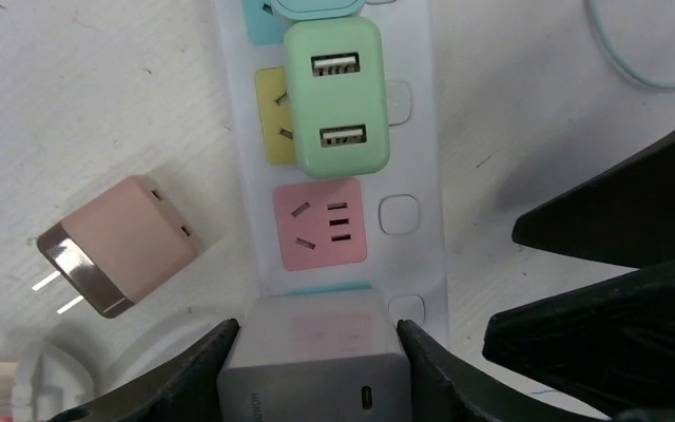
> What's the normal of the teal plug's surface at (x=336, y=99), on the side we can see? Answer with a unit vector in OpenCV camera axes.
[0.11, 0.13, -0.99]
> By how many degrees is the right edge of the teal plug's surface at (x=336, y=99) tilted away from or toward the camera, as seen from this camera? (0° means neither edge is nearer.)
away by 7 degrees
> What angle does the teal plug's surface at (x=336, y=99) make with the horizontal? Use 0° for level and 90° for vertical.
5 degrees
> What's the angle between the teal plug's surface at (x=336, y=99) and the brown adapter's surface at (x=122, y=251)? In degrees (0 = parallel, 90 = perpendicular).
8 degrees
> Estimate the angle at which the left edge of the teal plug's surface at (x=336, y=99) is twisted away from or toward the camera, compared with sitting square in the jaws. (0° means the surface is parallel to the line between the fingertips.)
toward by 7 degrees
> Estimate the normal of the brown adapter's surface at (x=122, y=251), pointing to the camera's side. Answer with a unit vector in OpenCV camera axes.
[0.24, 0.07, -0.97]
